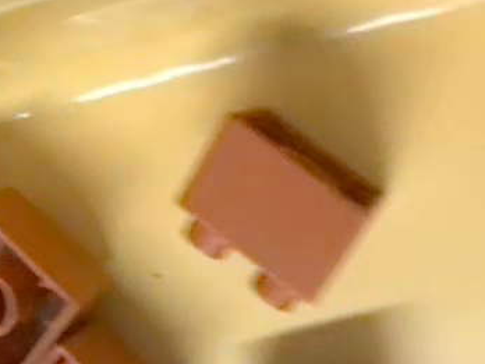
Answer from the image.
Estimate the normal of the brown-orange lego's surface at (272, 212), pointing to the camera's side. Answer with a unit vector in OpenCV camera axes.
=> [-0.20, 0.11, -0.97]
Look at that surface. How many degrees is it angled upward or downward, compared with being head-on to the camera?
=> 8 degrees down
